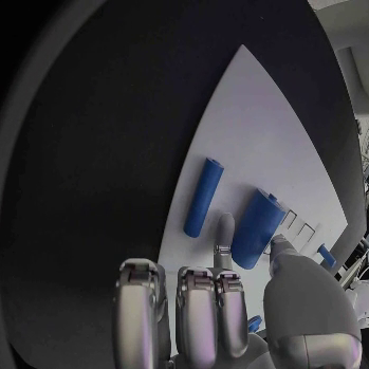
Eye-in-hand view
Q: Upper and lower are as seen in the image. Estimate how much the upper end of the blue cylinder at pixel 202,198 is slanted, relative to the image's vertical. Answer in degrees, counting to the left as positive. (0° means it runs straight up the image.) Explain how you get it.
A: Ends: upper 216,161; lower 190,236
Result: -19
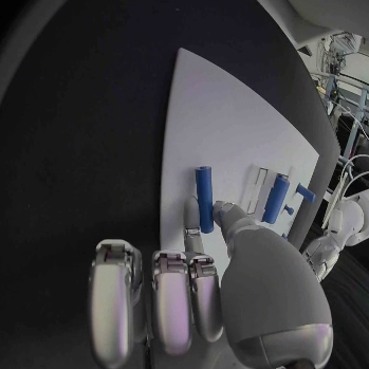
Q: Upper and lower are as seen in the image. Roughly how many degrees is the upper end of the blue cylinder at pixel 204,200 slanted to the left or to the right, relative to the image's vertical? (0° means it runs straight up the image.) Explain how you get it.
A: Ends: upper 202,166; lower 207,233
Result: Left by 4 degrees
